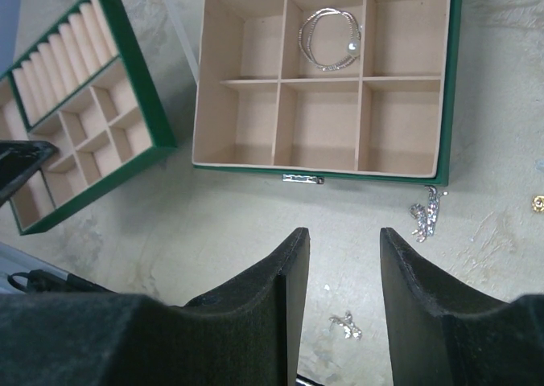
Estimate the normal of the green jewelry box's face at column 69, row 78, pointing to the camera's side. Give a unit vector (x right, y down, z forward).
x=-0.54, y=0.07, z=-0.84

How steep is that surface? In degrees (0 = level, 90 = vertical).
5 deg

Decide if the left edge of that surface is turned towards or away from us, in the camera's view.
away from us

